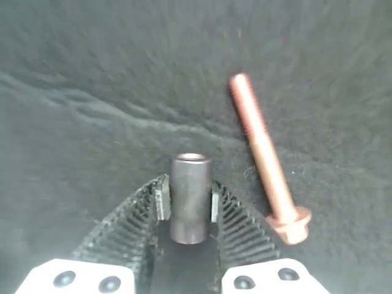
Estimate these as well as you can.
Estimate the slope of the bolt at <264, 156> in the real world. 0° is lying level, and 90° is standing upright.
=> 8 degrees
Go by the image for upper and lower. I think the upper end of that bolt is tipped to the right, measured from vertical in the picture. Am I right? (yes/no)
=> no
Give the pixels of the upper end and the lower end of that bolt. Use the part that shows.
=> <236, 74> and <296, 243>
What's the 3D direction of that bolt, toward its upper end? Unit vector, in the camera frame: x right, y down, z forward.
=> x=-0.34, y=-0.94, z=-0.01
